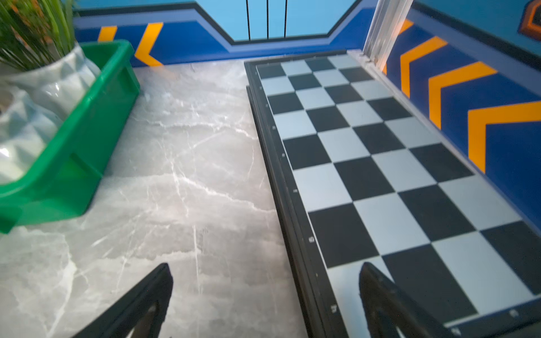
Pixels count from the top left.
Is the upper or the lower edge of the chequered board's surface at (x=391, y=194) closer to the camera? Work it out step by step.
Normal (right, down, forward): [0.00, -0.61, -0.79]
Result: Lower.
